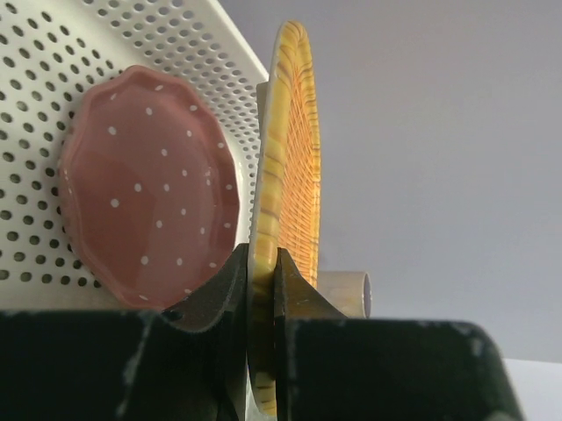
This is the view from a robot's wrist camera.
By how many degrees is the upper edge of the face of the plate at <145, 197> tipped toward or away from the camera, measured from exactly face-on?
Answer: 6 deg away from the camera.
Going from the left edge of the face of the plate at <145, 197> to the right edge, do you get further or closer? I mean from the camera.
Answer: Further.
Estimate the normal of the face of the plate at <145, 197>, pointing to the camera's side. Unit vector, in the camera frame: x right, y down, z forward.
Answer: x=0.92, y=-0.06, z=-0.40
